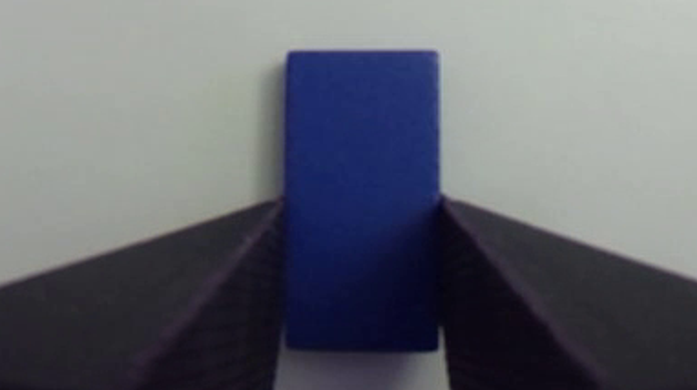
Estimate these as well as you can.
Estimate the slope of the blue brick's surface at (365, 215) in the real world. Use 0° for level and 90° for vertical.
1°.
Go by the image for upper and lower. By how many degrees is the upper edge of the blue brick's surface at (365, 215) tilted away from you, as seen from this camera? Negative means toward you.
-9
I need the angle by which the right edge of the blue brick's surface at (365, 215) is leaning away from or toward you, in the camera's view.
Toward me by 1°.
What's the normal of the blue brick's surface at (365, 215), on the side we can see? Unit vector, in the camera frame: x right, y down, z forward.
(-0.04, 0.12, -0.99)
